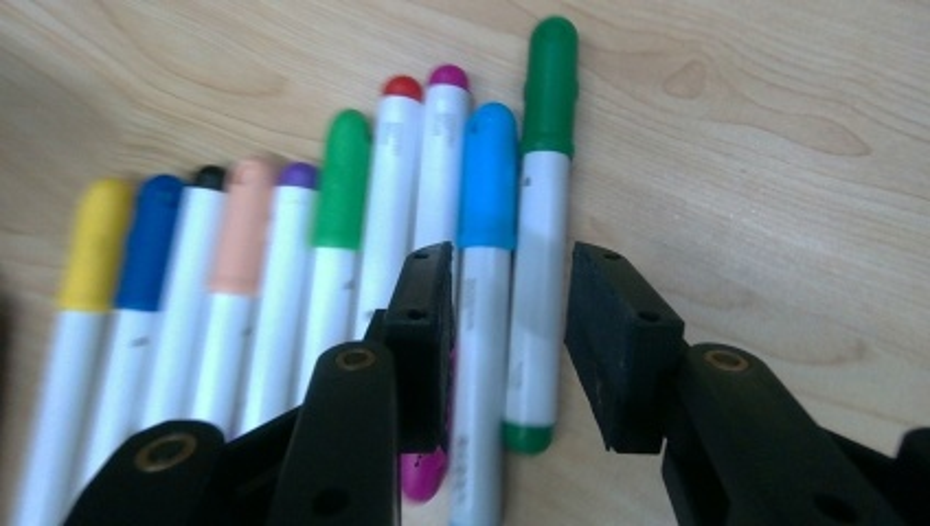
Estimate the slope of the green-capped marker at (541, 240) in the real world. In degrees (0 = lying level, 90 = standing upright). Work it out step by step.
Ends: upper (555, 18); lower (527, 453)
Axis, lower to upper (right, down, forward): x=0.08, y=-0.99, z=0.10
Up: x=-0.13, y=-0.13, z=-0.98
Result: 2 degrees
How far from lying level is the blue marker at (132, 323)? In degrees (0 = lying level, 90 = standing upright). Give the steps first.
Ends: upper (165, 174); lower (95, 492)
Axis, lower to upper (right, down, forward): x=0.16, y=-0.98, z=0.08
Up: x=-0.13, y=-0.13, z=-0.98
Result: 2 degrees
